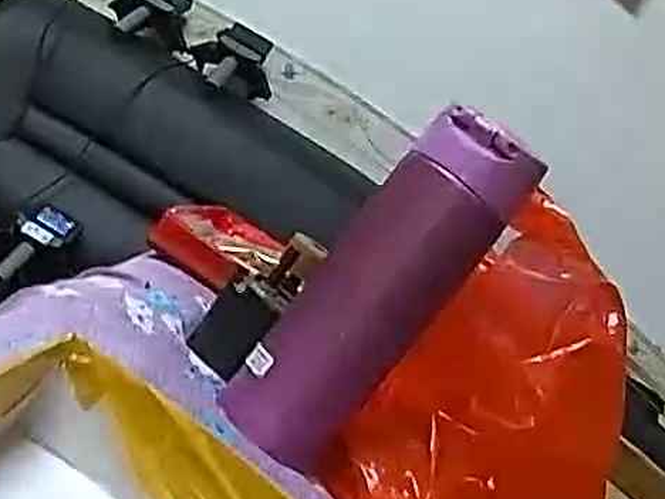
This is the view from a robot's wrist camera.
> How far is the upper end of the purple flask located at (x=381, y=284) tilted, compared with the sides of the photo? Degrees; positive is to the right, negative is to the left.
37
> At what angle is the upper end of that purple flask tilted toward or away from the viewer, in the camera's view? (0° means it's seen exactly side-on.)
2° away from the viewer
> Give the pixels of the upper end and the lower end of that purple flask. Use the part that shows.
(x=498, y=124) and (x=258, y=446)
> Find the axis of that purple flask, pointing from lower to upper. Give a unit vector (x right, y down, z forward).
(0.60, -0.80, 0.03)
